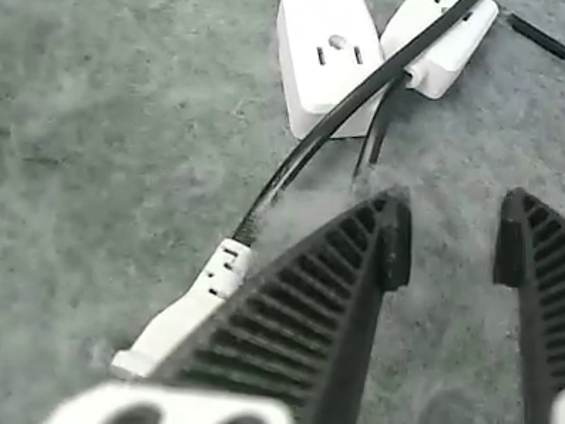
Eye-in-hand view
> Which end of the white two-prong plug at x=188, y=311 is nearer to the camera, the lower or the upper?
the lower end
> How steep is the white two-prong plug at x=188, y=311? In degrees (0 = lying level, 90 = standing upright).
1 degree
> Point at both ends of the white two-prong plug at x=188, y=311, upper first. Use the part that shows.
x=249, y=249 and x=121, y=380
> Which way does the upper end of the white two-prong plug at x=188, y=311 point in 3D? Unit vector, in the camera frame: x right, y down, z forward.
(0.64, -0.67, 0.38)
